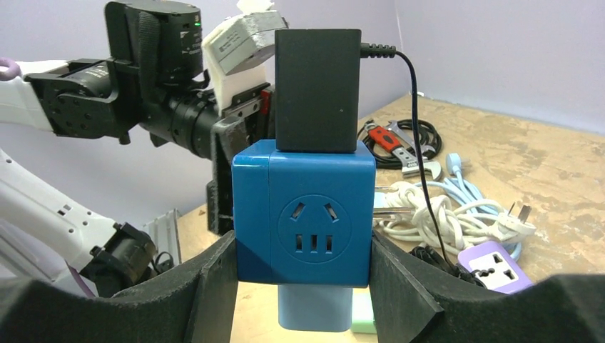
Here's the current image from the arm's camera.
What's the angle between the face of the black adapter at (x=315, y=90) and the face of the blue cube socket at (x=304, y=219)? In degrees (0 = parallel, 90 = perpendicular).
1 degree
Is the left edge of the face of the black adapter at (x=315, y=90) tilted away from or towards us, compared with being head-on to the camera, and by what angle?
0 degrees
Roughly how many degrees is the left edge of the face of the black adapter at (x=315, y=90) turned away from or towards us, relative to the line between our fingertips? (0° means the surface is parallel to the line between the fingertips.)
2 degrees away from us
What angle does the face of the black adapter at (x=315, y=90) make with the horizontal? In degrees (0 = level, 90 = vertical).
68 degrees
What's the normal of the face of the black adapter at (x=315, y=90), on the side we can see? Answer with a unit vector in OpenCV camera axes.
[-0.05, 0.16, -0.99]
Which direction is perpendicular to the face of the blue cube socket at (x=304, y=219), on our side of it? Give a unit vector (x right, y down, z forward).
[-0.03, 0.17, -0.99]
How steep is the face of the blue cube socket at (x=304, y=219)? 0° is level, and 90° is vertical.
69 degrees
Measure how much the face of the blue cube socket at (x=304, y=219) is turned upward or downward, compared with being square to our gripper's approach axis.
36 degrees upward
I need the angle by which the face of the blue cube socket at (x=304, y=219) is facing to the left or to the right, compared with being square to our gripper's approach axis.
1 degree to the left
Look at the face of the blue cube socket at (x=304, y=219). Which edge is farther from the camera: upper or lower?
the lower edge
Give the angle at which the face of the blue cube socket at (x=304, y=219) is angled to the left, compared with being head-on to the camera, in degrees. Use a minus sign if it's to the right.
1
